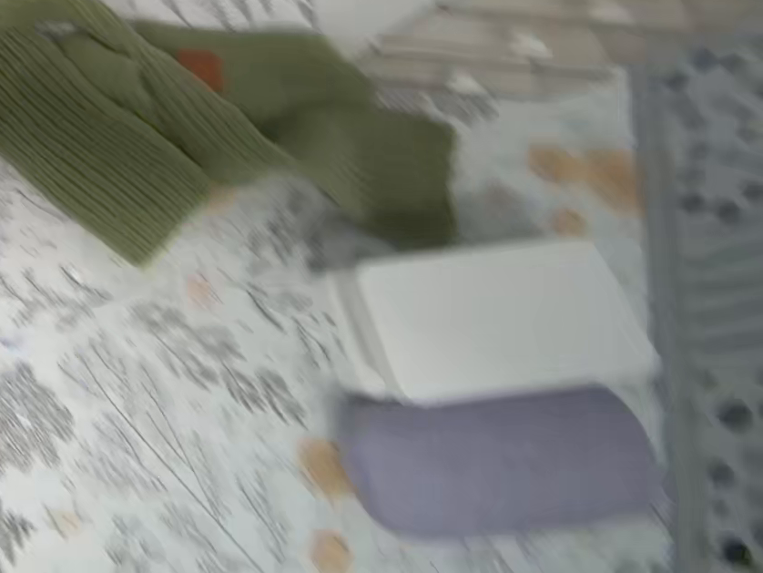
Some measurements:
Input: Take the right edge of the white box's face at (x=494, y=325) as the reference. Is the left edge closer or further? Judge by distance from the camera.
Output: Closer
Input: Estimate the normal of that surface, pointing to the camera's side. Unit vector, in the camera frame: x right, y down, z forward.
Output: [0.56, -0.15, -0.81]
